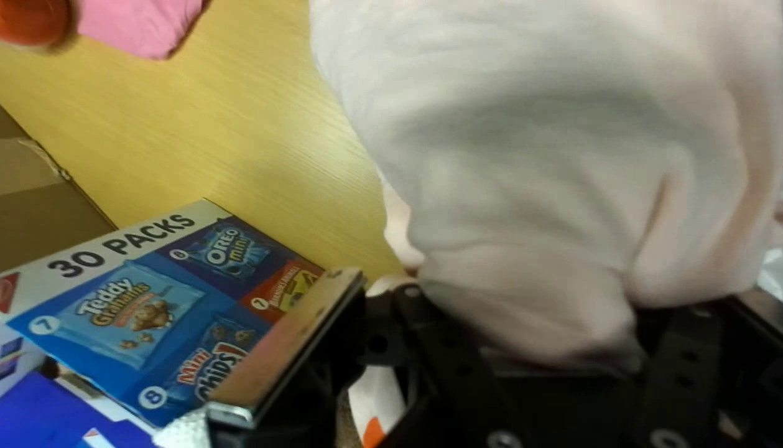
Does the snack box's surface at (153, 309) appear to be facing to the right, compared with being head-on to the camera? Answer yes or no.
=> Yes.
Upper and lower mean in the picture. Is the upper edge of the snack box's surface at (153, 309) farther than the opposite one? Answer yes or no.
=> Yes.
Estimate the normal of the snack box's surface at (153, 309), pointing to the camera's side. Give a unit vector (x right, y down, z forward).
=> x=0.42, y=-0.82, z=-0.38
